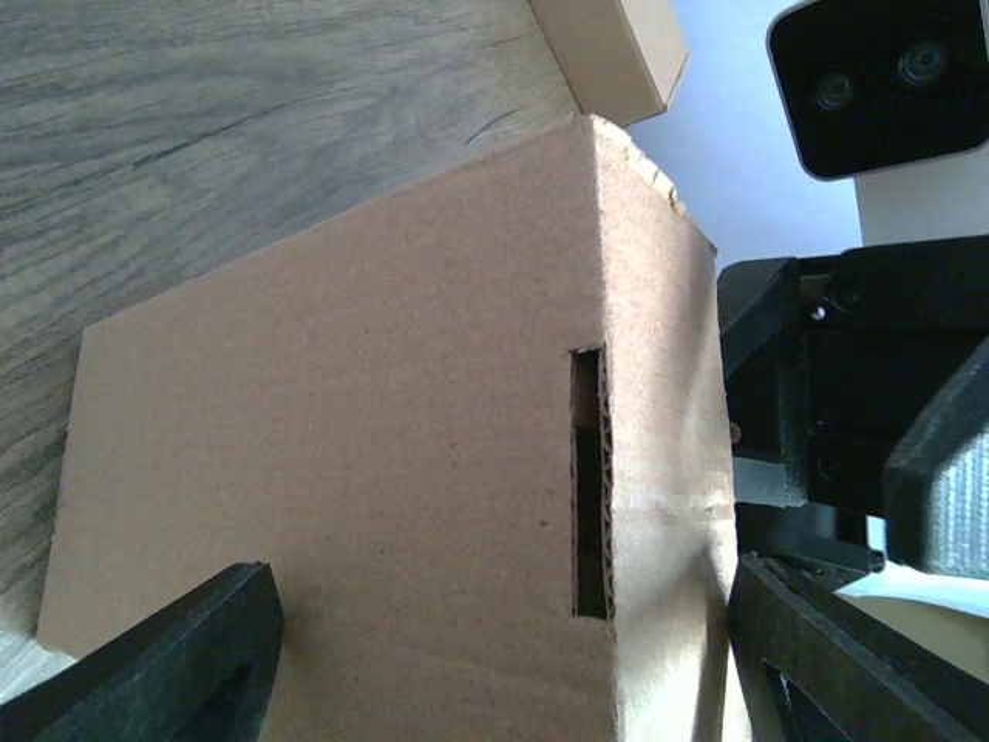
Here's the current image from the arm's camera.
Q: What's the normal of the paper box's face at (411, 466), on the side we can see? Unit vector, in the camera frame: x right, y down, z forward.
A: x=-0.62, y=-0.16, z=-0.77
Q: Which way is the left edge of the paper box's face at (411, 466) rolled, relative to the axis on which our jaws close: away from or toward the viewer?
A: Away from the viewer
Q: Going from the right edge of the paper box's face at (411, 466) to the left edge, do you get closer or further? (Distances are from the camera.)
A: Further
